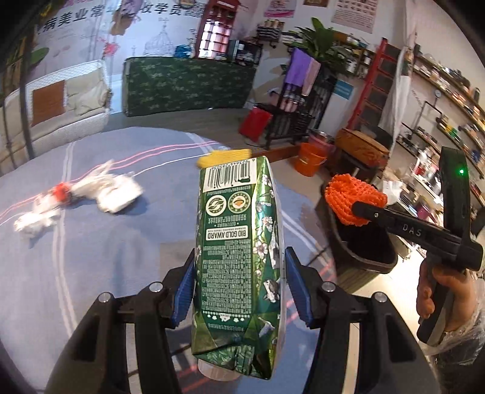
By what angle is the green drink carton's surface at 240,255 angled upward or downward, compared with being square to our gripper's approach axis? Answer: up by 34°
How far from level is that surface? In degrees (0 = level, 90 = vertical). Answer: 40°
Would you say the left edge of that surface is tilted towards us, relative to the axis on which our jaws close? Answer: nope
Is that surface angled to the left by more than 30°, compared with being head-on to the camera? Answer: nope
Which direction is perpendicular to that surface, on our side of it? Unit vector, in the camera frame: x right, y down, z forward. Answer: (-0.30, -0.35, -0.89)
